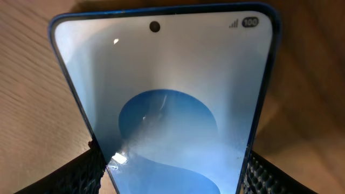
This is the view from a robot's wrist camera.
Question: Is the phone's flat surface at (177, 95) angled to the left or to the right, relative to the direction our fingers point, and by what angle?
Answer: Left by 5°

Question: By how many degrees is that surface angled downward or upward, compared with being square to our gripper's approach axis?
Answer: Down by 5°

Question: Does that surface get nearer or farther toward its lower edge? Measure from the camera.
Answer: Farther

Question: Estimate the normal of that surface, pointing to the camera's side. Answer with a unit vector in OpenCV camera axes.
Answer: [-0.09, 0.51, -0.85]

